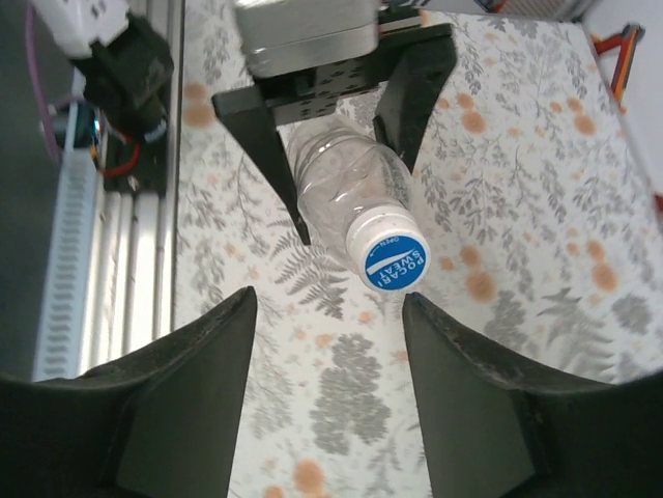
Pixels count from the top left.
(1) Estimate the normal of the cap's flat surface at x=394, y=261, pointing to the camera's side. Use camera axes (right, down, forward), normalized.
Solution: (0.16, 0.45, -0.88)
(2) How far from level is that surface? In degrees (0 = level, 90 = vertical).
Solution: 47°
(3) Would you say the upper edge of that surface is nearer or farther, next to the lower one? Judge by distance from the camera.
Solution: nearer
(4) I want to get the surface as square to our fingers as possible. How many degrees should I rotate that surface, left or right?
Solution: turn it left by 11°
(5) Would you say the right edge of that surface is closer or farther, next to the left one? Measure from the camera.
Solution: farther
